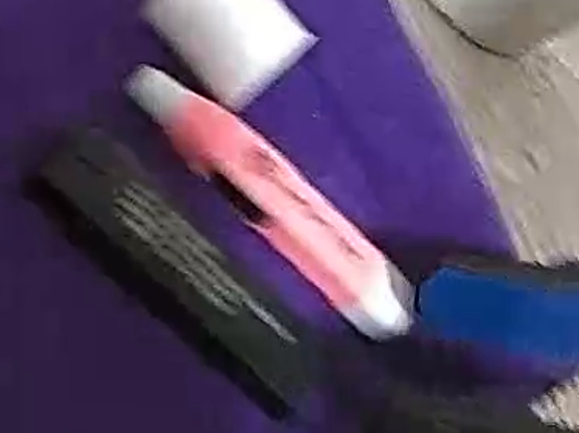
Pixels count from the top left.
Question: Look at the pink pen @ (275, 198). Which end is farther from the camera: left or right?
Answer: right

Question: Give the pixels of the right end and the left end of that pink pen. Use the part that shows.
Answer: (404, 334) and (136, 69)

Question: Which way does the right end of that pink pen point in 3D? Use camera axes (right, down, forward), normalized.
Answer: (0.71, 0.65, 0.27)

